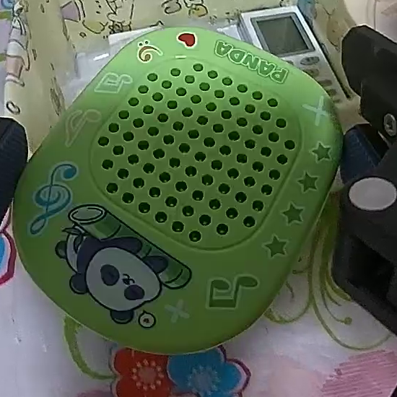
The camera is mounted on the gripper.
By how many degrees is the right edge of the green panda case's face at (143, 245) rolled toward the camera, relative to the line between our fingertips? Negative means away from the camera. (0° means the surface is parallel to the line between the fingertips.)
2
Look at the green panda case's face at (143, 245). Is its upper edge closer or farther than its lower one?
farther
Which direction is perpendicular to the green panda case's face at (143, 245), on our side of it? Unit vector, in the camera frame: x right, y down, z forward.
x=0.02, y=-0.29, z=-0.96
